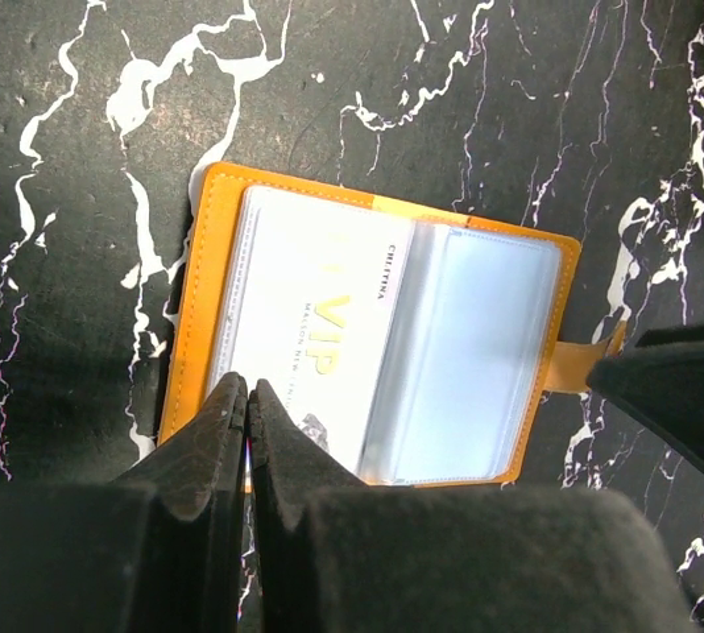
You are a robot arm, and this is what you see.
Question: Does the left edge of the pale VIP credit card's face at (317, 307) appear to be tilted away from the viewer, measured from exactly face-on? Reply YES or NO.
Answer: NO

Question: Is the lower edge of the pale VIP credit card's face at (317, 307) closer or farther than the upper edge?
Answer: Farther

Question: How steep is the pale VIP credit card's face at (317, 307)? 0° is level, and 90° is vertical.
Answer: 1°

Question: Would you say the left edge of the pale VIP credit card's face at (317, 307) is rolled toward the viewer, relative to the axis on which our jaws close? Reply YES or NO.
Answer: YES

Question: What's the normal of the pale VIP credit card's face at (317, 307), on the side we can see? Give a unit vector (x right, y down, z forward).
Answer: x=0.52, y=0.22, z=-0.82

